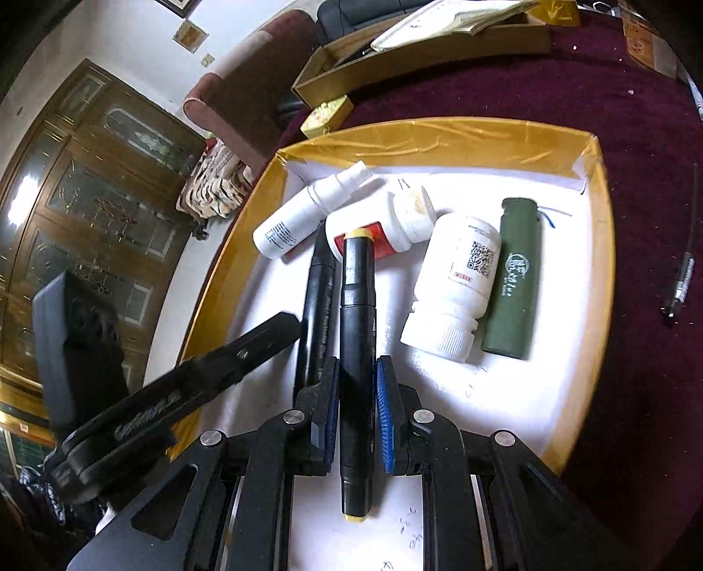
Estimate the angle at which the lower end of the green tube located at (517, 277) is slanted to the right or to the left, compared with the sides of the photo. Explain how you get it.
Ends: lower (503, 356); upper (522, 197)
Result: 7 deg left
